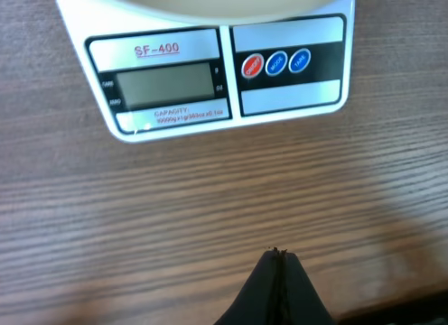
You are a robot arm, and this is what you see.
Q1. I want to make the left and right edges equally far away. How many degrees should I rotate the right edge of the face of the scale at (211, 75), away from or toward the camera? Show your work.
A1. Normal (right, down, forward): [0.06, 0.52, -0.85]
Result: Turn it 1 degree toward the camera.

